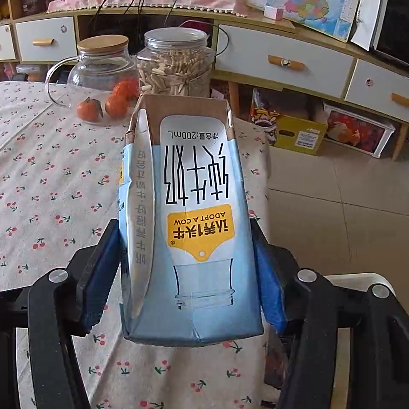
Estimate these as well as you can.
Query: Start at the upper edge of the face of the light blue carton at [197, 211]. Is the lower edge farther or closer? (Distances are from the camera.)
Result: Closer.
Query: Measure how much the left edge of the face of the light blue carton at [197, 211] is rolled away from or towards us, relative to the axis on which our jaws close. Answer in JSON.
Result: {"direction": "away", "degrees": 3}
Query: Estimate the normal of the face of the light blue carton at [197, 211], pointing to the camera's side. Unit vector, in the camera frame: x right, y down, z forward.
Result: [0.02, -0.36, -0.93]
